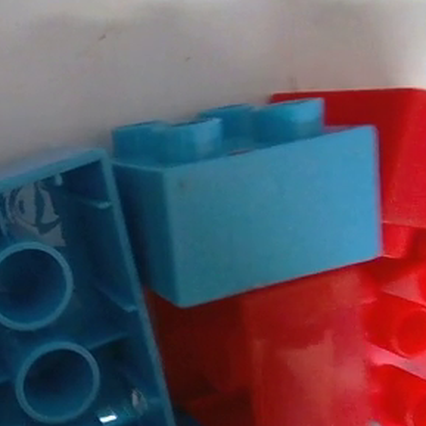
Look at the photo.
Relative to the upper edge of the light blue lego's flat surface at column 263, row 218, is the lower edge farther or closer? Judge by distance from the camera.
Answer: farther
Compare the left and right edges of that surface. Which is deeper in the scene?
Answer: right
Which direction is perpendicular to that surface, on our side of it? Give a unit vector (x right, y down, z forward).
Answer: (0.51, 0.11, -0.86)
